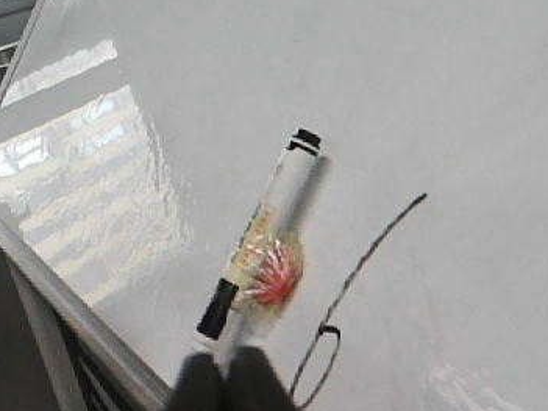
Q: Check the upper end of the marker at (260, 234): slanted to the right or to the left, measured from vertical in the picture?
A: Right.
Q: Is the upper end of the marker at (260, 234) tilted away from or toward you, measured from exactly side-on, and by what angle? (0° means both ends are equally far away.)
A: 1° away.
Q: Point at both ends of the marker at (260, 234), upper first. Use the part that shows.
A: (317, 135) and (202, 334)
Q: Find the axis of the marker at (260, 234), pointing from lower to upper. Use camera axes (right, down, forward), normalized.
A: x=0.50, y=-0.87, z=0.06
